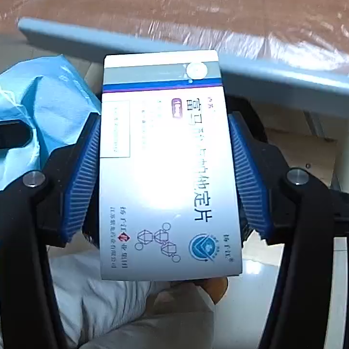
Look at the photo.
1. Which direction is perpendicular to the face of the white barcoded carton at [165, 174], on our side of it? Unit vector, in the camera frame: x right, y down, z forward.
(-0.03, -0.19, -0.98)
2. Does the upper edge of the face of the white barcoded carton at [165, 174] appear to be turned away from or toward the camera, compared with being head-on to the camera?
Away
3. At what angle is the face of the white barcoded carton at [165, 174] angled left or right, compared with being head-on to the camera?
3 degrees left
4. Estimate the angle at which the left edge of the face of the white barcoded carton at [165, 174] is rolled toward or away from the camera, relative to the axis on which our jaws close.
3 degrees away
